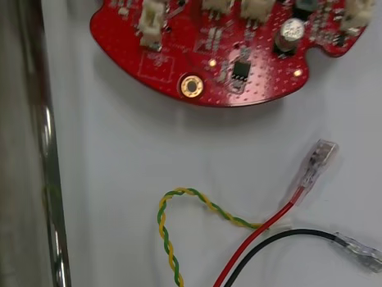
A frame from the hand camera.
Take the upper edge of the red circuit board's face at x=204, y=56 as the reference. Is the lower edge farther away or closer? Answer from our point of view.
Closer.
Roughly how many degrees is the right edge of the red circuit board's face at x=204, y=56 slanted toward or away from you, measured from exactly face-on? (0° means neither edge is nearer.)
4° away.
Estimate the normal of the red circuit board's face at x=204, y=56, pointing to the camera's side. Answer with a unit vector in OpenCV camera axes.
(0.03, -0.20, -0.98)
